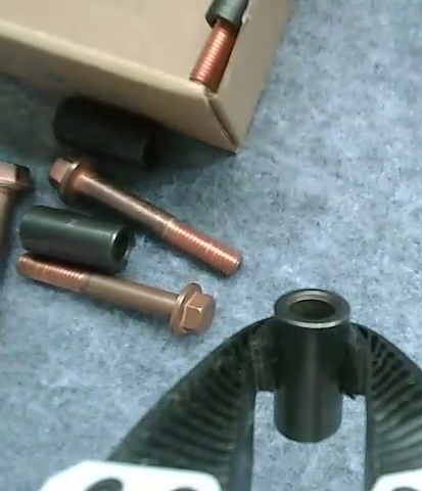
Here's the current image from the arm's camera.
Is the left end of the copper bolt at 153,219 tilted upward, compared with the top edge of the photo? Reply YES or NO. YES
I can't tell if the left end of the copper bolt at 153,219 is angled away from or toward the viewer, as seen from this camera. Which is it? Away.
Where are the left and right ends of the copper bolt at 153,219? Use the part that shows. 53,164 and 239,267
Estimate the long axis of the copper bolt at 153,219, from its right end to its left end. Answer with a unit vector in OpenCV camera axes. [-0.85, -0.49, 0.18]
